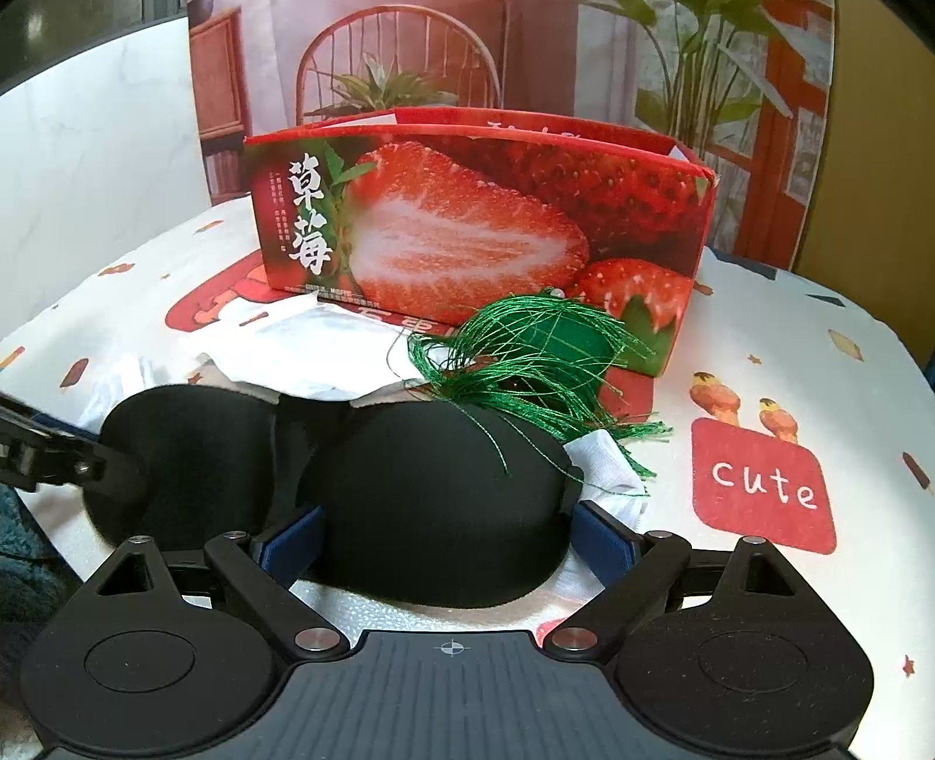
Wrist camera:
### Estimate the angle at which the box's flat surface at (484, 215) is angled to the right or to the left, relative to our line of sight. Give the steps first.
Normal (right, down, forward): x=-0.37, y=0.57, z=-0.74
Result: Left by 20 degrees

